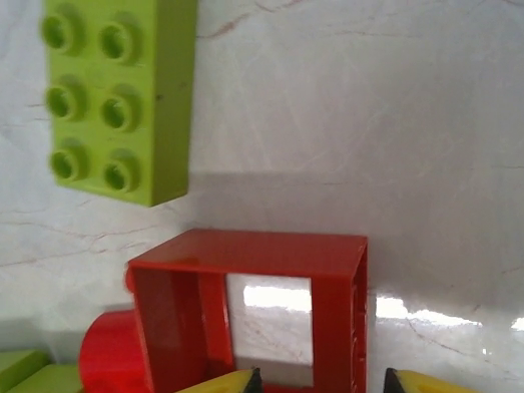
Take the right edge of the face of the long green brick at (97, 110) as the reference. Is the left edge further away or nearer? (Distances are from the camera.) Further away
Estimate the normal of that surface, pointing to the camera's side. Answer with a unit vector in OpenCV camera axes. x=-0.35, y=0.20, z=-0.91
